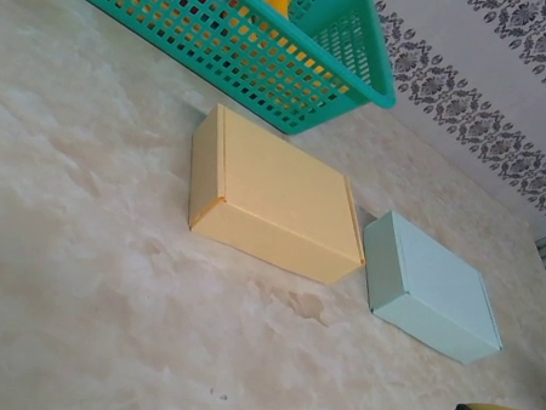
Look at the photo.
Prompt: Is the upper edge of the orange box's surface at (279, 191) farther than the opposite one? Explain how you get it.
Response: Normal (right, down, forward): x=0.64, y=-0.51, z=-0.57
Result: yes

